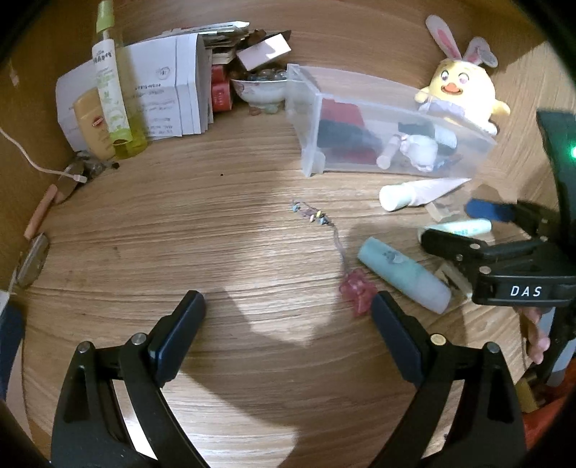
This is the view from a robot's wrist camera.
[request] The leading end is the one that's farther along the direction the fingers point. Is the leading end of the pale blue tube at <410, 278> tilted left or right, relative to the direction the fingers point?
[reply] Left.
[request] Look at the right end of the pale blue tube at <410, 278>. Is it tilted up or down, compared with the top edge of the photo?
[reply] Down.
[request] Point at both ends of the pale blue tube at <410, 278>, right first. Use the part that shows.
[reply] <457, 312> and <361, 245>
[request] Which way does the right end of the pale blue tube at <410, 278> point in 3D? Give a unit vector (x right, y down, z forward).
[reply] [0.74, 0.53, -0.41]
